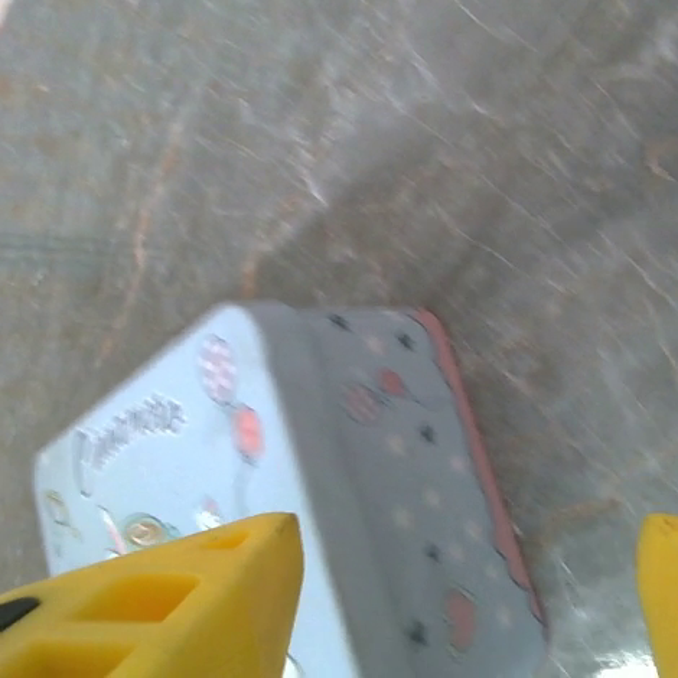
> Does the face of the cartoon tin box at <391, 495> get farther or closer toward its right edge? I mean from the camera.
Farther.
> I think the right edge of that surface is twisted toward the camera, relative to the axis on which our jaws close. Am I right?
No.
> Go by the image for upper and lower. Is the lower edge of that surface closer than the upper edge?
Yes.
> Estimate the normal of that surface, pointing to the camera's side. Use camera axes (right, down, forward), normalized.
[0.59, -0.39, -0.70]
